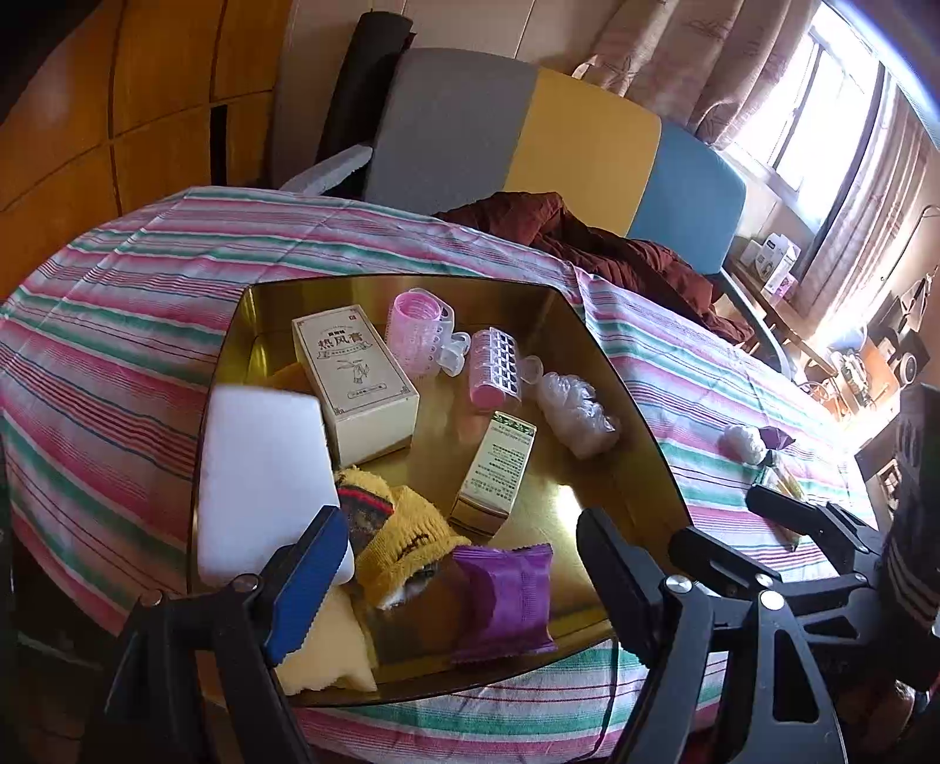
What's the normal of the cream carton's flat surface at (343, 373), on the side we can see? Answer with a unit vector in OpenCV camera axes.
[0.23, -0.69, -0.69]
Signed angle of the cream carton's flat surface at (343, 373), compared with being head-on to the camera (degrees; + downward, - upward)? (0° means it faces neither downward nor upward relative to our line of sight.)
-45
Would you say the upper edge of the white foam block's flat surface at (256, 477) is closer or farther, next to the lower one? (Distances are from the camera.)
Farther.
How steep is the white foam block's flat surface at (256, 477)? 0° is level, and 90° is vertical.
14°.
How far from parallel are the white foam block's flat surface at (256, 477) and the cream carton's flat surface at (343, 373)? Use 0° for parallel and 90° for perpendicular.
12°.
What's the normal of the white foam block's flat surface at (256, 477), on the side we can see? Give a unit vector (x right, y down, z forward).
[0.34, -0.78, -0.53]
